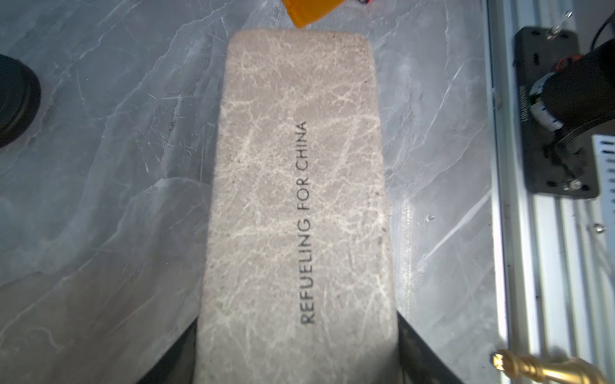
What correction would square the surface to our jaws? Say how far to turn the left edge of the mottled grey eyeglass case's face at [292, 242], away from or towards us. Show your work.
Normal (right, down, forward): (0.09, -0.29, -0.95)
Line between the fingertips: (1.00, 0.00, 0.03)
Result: Turn it 4° away from us.

